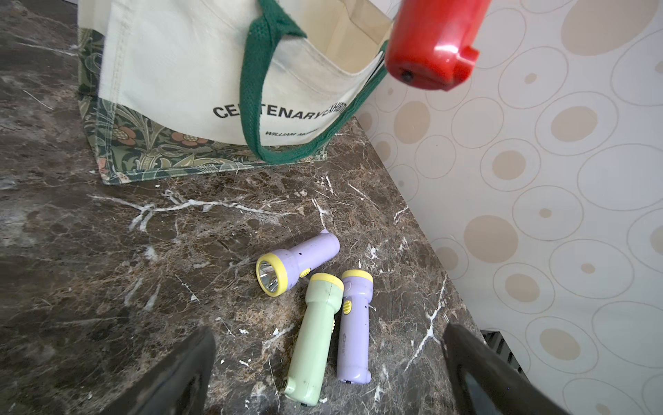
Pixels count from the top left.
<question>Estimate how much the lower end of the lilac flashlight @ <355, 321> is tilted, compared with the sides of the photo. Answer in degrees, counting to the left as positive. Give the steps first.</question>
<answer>Ends: lower <349, 383>; upper <359, 269>
Result: 5</answer>
